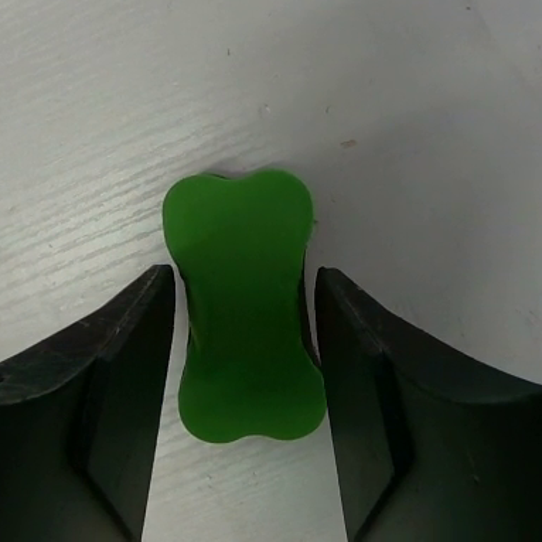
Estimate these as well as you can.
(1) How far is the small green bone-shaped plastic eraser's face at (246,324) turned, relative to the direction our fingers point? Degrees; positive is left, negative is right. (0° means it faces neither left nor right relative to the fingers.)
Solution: 2
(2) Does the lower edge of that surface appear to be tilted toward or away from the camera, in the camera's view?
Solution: Away from the camera
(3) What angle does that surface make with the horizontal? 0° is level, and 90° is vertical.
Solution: 3°
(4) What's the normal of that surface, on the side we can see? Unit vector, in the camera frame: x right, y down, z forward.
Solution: [0.02, 0.20, -0.98]
